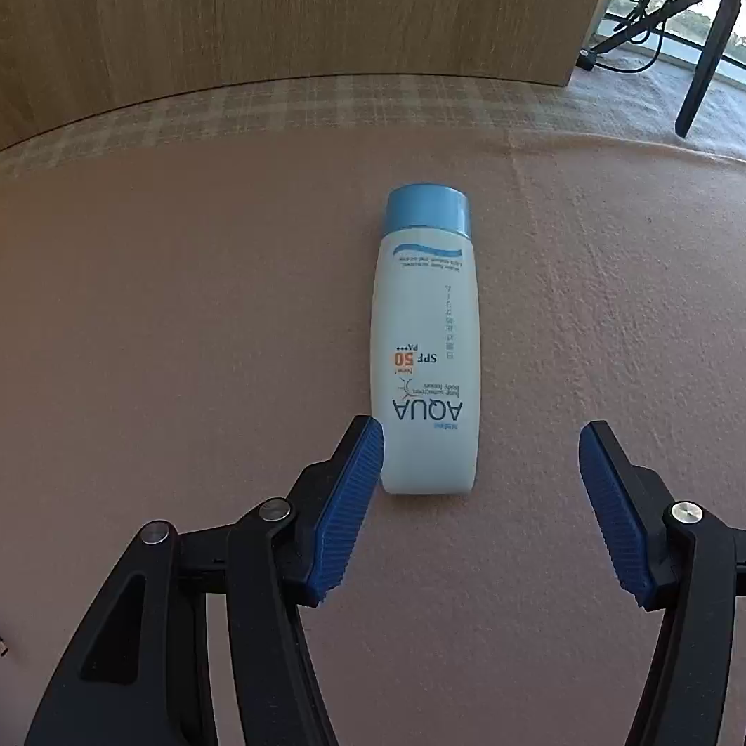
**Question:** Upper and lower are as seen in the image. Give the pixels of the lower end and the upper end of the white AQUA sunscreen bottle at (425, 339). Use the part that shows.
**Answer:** (428, 495) and (426, 182)

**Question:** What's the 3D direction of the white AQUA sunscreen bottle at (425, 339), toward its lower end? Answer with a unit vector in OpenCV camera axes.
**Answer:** [-0.03, 0.97, -0.24]

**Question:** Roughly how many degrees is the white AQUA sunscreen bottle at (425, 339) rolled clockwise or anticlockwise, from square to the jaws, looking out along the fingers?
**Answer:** Anticlockwise by 4 degrees.

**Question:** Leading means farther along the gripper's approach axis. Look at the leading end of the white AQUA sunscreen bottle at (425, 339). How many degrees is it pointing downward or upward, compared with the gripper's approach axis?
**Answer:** Up by 53 degrees.

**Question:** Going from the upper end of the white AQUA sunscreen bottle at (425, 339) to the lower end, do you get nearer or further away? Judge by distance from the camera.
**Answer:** Nearer.

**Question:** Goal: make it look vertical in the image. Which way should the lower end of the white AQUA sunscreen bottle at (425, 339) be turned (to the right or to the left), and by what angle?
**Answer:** 0 degrees.

